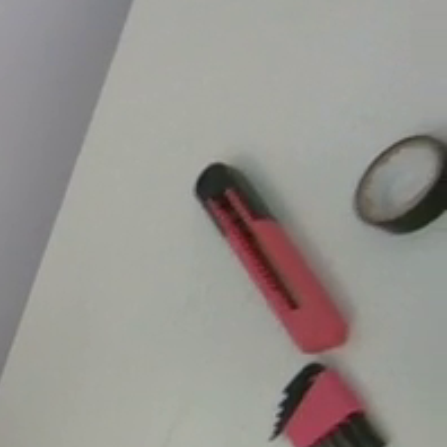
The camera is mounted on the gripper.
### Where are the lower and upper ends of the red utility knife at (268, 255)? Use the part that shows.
(331, 348) and (207, 166)

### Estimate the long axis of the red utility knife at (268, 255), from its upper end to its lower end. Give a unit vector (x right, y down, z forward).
(0.35, 0.57, -0.74)

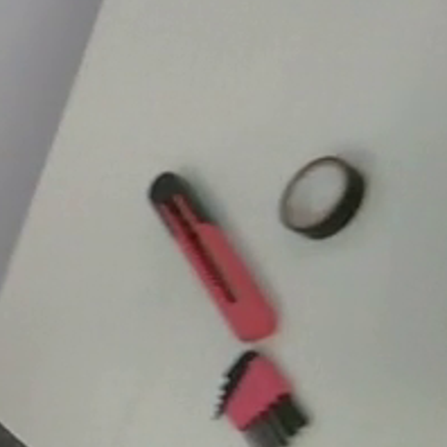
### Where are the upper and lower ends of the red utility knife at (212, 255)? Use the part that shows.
(160, 175) and (265, 338)

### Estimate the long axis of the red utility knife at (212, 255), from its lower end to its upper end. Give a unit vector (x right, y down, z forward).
(-0.37, -0.57, 0.73)

